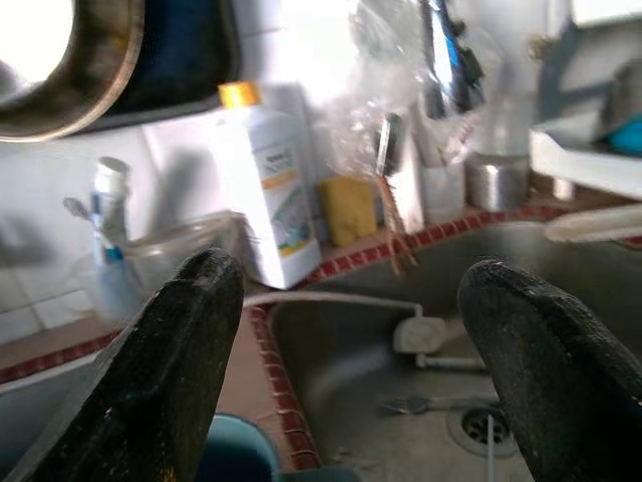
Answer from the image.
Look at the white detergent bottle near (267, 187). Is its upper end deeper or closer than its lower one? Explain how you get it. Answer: Ends: upper (236, 81); lower (295, 285)
Axis, lower to upper (right, down, forward): (-0.23, -0.91, -0.34)
Result: Closer
